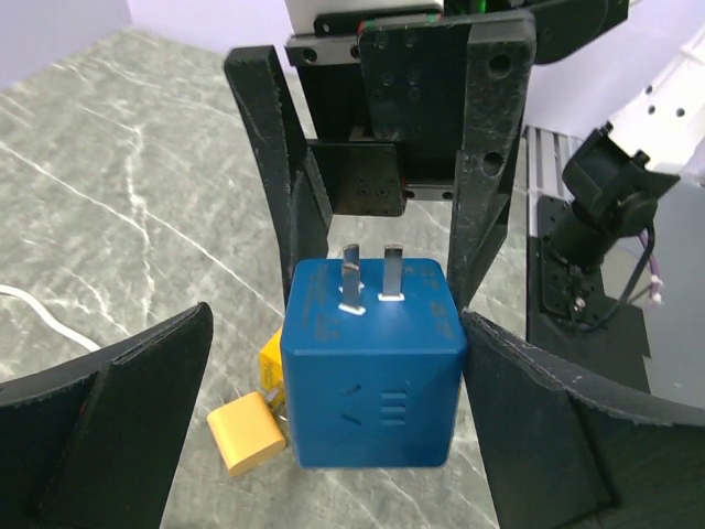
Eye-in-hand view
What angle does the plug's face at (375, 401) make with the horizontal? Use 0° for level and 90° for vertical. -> 71 degrees.
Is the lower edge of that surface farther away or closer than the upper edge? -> Farther away.
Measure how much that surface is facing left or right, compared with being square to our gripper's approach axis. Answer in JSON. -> {"direction": "none", "degrees": 0}
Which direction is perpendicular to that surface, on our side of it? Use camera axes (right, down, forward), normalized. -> (-0.02, 0.49, -0.87)
